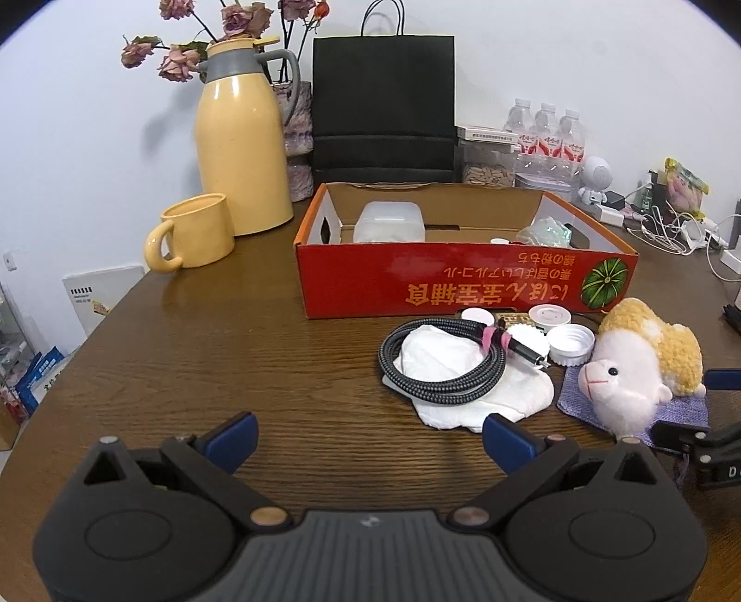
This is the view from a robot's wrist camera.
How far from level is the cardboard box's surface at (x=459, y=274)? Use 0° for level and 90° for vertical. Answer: 88 degrees
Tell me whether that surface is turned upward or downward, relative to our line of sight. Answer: Down
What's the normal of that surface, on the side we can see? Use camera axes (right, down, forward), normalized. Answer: (0.03, 0.56, -0.83)
